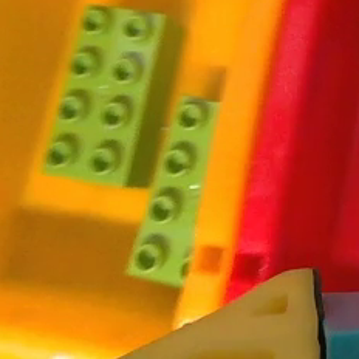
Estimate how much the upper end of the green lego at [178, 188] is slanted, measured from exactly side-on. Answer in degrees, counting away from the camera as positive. -3
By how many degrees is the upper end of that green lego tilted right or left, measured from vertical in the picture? 14 degrees right.
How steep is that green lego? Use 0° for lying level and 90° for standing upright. 1 degree.
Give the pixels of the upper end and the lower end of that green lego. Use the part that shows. [200, 98] and [154, 283]
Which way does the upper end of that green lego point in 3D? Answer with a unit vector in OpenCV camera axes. x=0.21, y=-0.98, z=-0.03
